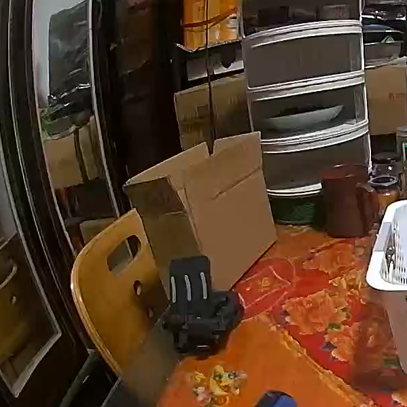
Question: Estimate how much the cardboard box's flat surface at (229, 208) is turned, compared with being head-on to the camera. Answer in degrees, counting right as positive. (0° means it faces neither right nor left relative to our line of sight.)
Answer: 53

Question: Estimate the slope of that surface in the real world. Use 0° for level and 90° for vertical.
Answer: 90°

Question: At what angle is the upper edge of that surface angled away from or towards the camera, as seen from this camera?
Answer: 2° away from the camera

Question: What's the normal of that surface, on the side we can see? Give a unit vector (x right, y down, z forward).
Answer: [0.76, -0.03, -0.65]

